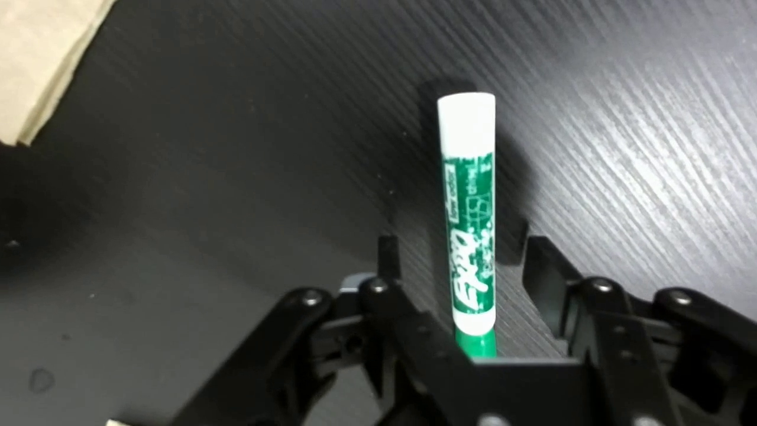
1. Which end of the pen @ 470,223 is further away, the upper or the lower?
The lower end.
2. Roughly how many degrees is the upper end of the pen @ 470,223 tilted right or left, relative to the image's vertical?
Left by 2 degrees.
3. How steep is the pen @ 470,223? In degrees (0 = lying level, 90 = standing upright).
1 degree.
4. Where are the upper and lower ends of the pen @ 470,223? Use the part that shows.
465,92 and 475,357
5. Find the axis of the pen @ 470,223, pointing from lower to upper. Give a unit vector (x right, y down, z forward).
[-0.12, -0.90, -0.42]
